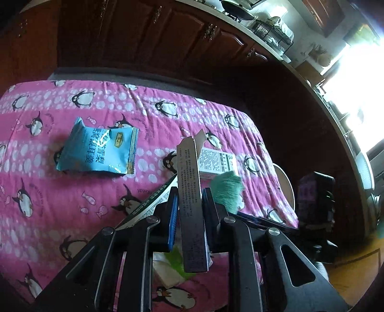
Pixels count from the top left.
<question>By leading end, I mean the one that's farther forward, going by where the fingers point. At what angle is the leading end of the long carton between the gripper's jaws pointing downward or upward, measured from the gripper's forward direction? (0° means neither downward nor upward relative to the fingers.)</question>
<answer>44° upward</answer>
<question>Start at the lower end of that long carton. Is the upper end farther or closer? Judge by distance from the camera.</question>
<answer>Farther</answer>
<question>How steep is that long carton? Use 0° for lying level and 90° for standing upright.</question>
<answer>3°</answer>
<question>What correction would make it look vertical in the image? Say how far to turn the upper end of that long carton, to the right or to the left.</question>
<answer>Turn it 5° to the right</answer>
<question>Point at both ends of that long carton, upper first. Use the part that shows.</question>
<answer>[185, 136] and [197, 273]</answer>
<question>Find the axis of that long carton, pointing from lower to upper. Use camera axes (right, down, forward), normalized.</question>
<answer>(-0.09, -0.85, 0.52)</answer>
